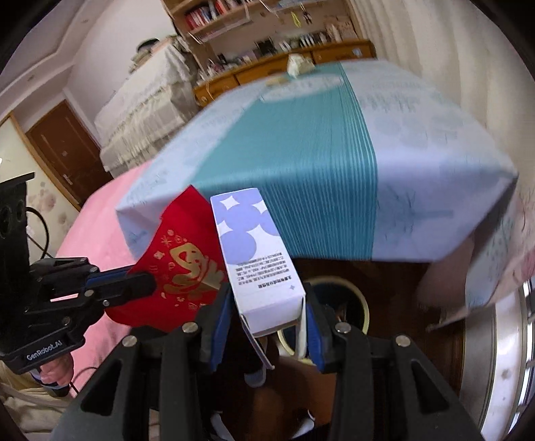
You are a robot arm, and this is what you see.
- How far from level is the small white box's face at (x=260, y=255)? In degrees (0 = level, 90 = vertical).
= 25°.
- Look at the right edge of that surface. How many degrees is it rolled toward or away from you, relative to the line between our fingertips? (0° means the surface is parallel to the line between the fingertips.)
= 3° away from me.
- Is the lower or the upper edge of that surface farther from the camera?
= The upper edge.
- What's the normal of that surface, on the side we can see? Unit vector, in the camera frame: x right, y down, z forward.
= (0.07, -0.68, -0.73)
